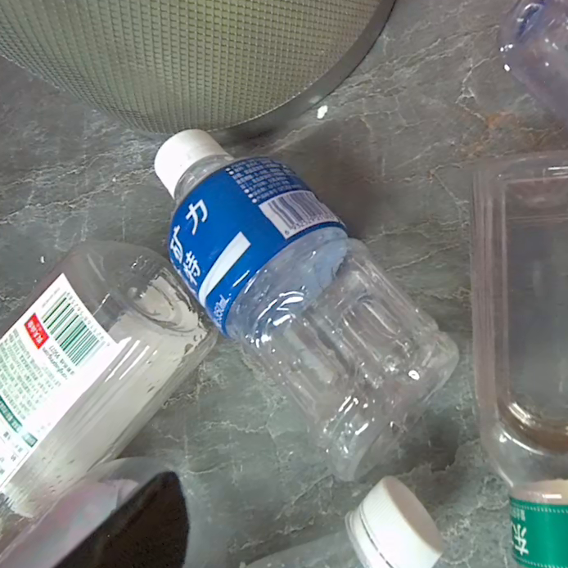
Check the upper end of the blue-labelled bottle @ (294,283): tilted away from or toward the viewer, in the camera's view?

away from the viewer

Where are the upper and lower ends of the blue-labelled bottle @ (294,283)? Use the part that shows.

(163,144) and (419,417)

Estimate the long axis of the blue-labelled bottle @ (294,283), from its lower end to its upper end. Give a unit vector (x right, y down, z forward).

(-0.64, -0.66, 0.39)

